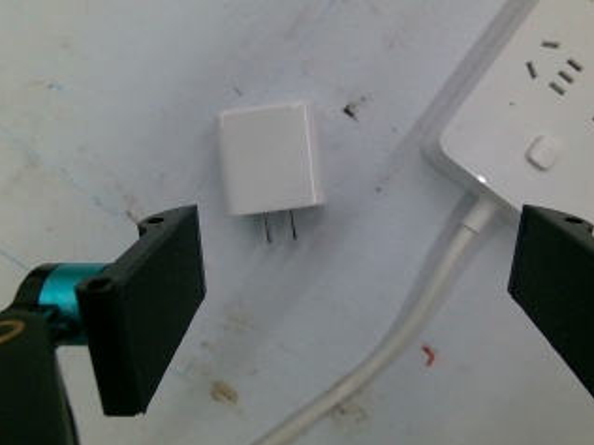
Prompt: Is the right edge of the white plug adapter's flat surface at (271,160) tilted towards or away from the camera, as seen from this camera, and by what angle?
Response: Towards the camera by 4°

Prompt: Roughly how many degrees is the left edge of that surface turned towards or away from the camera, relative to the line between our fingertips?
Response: Towards the camera by 3°

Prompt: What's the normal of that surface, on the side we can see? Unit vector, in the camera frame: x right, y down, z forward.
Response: (-0.02, 0.04, -1.00)

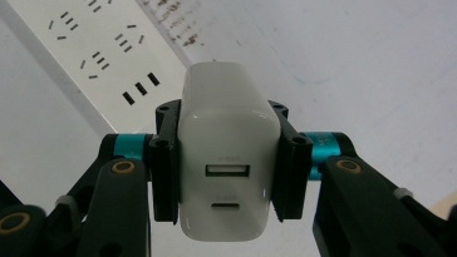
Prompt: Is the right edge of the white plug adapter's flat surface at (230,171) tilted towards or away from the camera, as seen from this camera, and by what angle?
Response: Away from the camera by 8°

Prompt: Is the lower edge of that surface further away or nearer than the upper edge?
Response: Further away

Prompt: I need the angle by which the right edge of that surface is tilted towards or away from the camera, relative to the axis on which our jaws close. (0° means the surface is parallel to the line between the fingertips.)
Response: Towards the camera by 1°

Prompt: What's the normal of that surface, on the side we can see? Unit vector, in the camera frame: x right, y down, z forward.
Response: (0.11, 0.40, -0.91)

